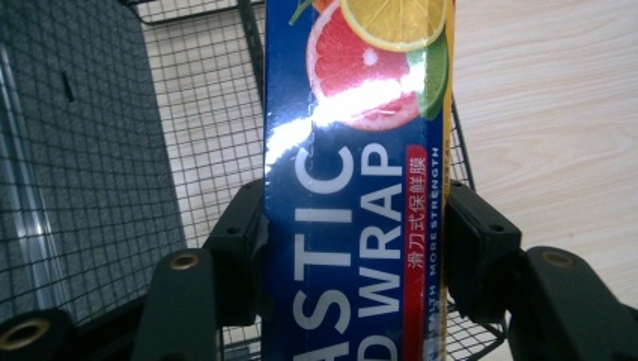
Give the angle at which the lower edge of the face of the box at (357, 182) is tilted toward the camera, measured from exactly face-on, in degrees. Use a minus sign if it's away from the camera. 0
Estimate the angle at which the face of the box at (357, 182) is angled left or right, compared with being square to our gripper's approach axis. 4° left
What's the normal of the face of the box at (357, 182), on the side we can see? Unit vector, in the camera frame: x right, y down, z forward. (-0.06, 0.00, -1.00)
